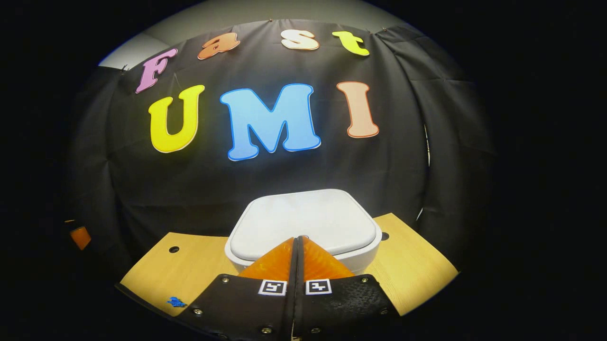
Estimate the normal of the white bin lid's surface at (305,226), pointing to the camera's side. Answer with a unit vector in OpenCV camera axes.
(-0.08, -0.97, -0.25)
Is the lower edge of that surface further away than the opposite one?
no
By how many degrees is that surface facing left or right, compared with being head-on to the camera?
7° left
